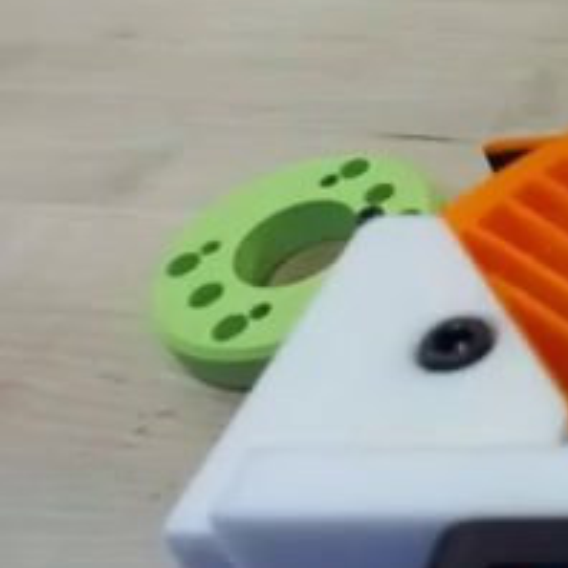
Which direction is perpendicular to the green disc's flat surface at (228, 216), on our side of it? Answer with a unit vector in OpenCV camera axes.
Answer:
[-0.39, -0.65, -0.65]
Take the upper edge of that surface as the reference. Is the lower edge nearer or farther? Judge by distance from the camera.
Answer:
nearer
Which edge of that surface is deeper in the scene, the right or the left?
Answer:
left
